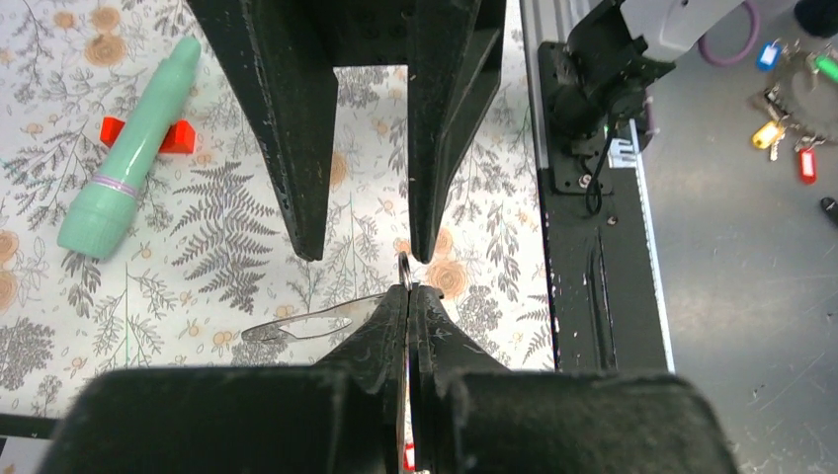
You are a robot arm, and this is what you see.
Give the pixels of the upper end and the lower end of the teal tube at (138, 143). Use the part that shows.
(192, 37) and (83, 254)
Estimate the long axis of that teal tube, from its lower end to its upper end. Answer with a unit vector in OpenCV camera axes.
(0.23, -0.92, 0.31)
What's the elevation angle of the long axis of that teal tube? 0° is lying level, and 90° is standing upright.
1°
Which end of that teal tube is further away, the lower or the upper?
upper
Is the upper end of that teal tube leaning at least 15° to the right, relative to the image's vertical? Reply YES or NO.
YES
